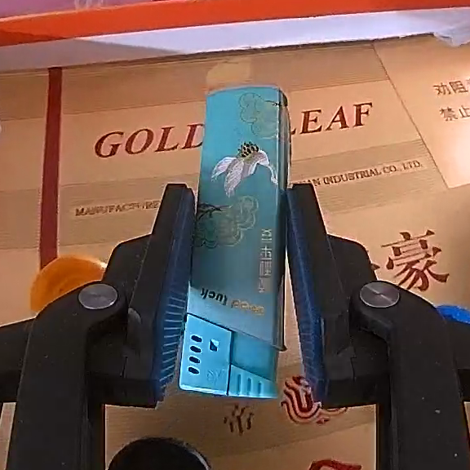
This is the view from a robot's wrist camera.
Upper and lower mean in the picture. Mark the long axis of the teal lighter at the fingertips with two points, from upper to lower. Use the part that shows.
(250, 86) and (229, 396)
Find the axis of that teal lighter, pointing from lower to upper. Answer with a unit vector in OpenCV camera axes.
[0.07, -0.96, 0.27]
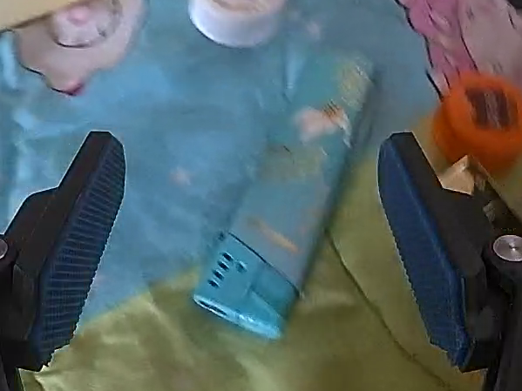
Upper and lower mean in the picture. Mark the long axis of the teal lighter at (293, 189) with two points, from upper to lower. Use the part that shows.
(347, 51) and (234, 324)
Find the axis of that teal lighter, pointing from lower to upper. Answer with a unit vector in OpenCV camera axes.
[0.37, -0.85, 0.38]
